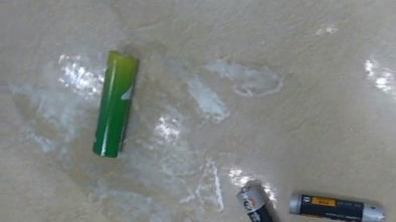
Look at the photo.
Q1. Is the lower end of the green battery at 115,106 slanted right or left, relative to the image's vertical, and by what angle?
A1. 10 degrees left

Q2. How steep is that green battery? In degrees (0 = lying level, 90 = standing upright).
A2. 1 degree

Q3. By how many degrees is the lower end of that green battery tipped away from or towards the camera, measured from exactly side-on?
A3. 12 degrees away

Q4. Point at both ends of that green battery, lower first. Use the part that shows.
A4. 106,156 and 124,54

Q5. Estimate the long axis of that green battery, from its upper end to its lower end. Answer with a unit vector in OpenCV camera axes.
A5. x=-0.27, y=0.95, z=0.17

